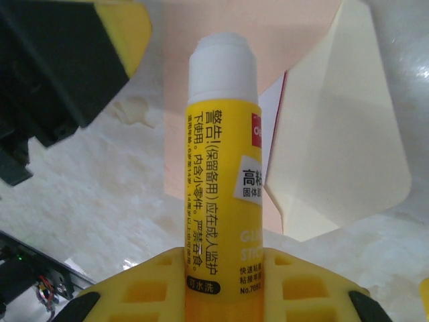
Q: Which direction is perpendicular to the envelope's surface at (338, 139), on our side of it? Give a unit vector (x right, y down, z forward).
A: [-0.41, 0.39, -0.82]
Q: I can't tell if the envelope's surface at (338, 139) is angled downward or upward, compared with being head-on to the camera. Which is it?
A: Down
